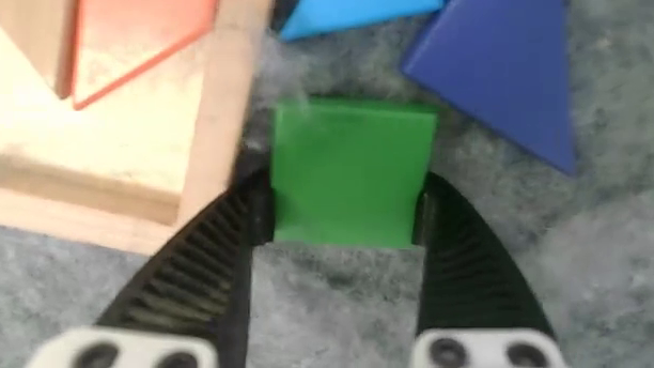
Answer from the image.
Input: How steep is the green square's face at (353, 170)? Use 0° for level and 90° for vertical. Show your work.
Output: Normal (right, down, forward): (-0.03, 0.49, -0.87)
Up: (-0.01, 0.49, -0.87)
Result: 1 deg
